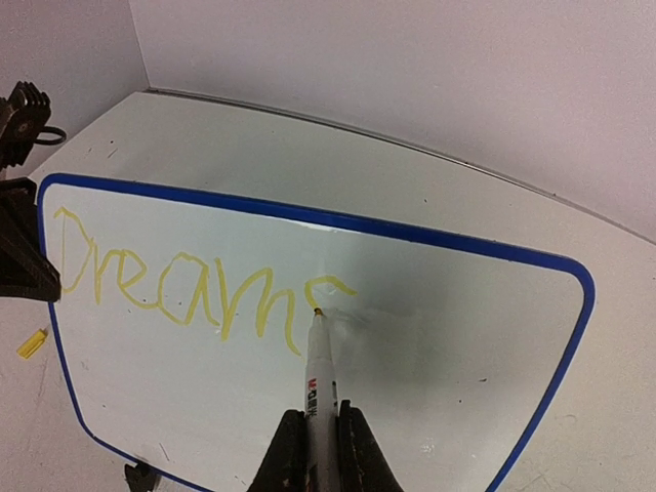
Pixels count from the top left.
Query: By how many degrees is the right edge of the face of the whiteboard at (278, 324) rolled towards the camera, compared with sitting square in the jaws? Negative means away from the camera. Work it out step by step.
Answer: Normal (right, down, forward): x=-0.16, y=0.28, z=-0.95
Line between the fingertips: x=1.00, y=-0.01, z=0.02
Result: 10
